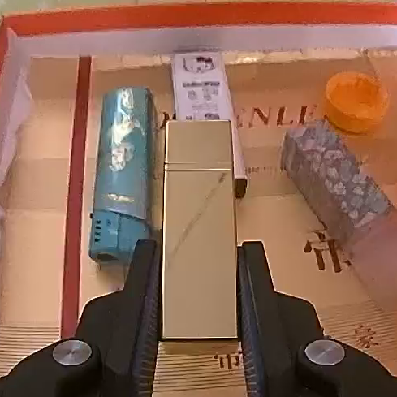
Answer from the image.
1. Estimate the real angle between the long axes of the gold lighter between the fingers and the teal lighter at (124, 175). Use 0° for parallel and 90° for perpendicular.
6°
